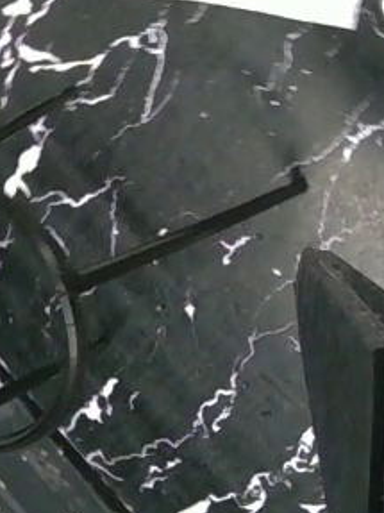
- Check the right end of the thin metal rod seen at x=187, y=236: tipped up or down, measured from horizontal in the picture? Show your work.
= Ends: right x=307, y=184; left x=67, y=288
Result: up
